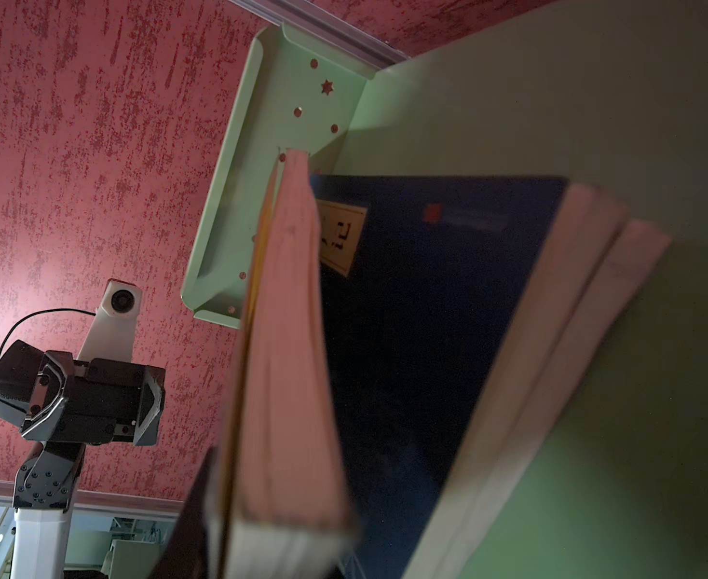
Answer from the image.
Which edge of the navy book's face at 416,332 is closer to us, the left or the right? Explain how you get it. Normal (right, down, forward): (-0.85, -0.15, -0.50)
Result: right
